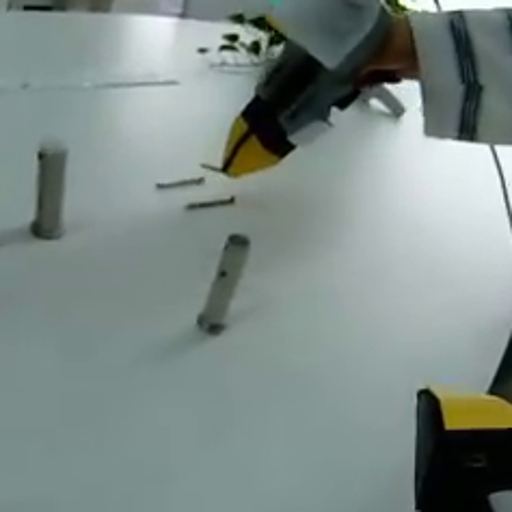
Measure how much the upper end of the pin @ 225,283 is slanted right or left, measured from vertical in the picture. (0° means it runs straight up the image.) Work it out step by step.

Ends: upper 242,234; lower 207,332
Result: right by 20 deg

